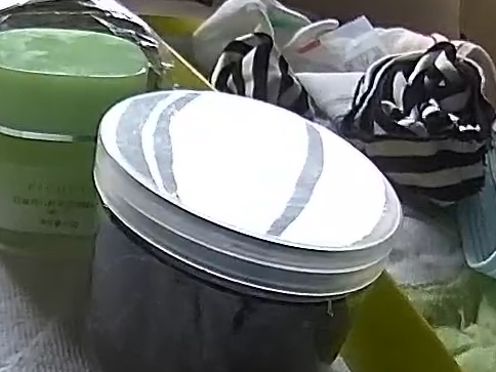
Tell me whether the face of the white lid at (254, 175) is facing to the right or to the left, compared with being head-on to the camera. To the right
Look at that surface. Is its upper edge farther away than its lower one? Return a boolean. True
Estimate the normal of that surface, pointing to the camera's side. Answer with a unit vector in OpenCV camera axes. x=0.28, y=-0.83, z=-0.48
